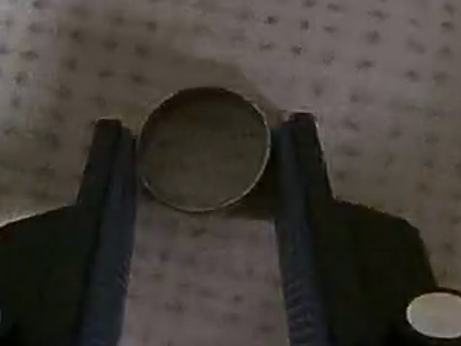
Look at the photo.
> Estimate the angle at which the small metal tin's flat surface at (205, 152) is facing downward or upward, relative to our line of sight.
Up by 7°.
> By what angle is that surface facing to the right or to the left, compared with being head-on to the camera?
Left by 5°.
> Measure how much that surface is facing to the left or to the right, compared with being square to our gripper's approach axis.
Left by 6°.
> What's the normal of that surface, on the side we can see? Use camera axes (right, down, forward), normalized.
[-0.06, -0.10, -0.99]
